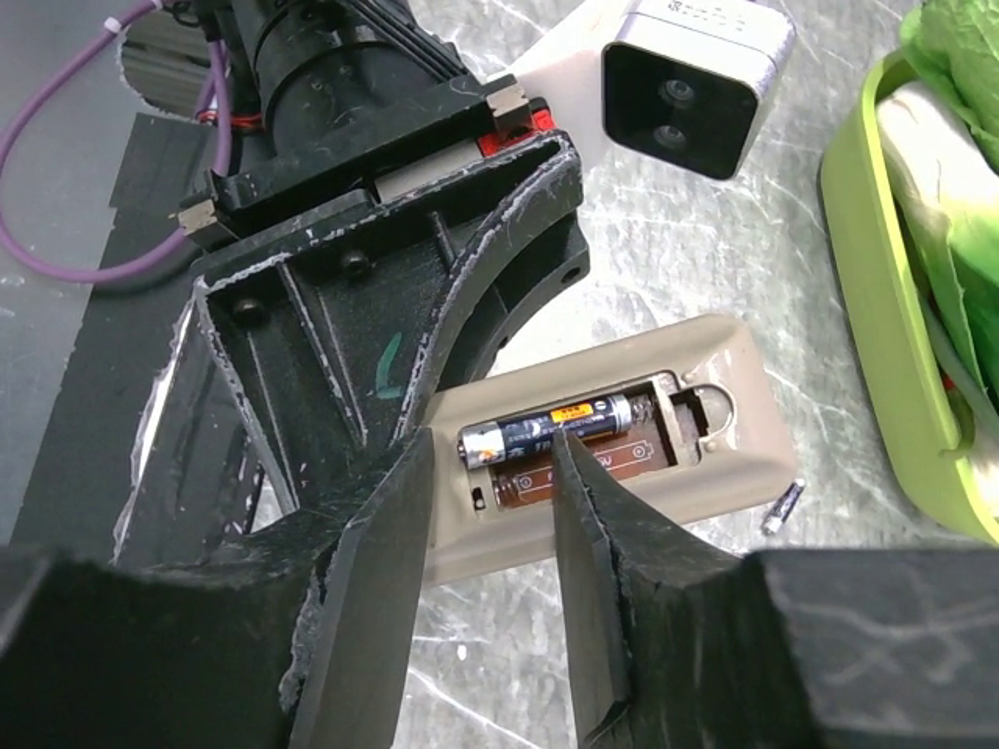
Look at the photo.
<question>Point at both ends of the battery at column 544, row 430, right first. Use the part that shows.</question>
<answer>column 631, row 406 and column 458, row 453</answer>
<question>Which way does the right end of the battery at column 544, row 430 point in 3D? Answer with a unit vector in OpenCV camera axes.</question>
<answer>x=0.96, y=-0.27, z=-0.04</answer>
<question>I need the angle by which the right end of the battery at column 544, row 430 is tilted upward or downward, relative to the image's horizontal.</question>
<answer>Up by 15 degrees.</answer>
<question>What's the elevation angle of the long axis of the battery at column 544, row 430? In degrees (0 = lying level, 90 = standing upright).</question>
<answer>15 degrees.</answer>
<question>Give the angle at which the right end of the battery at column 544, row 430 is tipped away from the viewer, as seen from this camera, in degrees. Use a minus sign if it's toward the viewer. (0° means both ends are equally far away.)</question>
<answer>0</answer>
